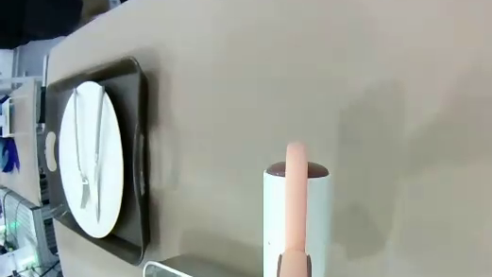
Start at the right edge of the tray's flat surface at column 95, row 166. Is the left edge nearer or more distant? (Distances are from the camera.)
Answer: more distant
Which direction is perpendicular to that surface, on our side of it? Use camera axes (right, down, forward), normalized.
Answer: x=-0.64, y=0.05, z=-0.77
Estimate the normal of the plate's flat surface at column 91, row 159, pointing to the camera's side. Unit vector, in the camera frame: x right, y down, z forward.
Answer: x=-0.64, y=0.06, z=-0.77
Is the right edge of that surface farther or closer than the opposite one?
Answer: closer
